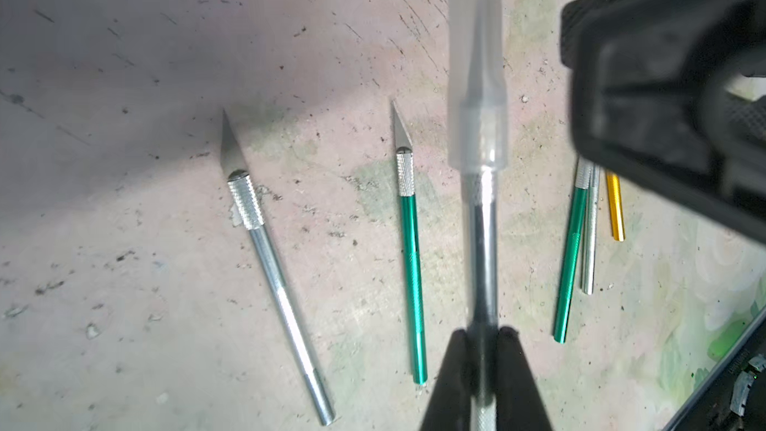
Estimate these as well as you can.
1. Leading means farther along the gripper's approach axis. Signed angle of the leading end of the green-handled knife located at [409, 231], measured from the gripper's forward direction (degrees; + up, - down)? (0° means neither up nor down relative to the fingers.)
70
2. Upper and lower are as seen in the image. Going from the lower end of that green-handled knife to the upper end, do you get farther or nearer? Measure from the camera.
Nearer
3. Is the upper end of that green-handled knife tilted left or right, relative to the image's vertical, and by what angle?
Left by 4°
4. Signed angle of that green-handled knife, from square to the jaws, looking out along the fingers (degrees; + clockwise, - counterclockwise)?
-3
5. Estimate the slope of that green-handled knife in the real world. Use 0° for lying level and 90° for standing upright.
1°
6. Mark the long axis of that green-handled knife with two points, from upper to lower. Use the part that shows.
[400, 101] and [421, 384]
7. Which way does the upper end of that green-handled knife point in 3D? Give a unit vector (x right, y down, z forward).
x=-0.11, y=-0.94, z=-0.32
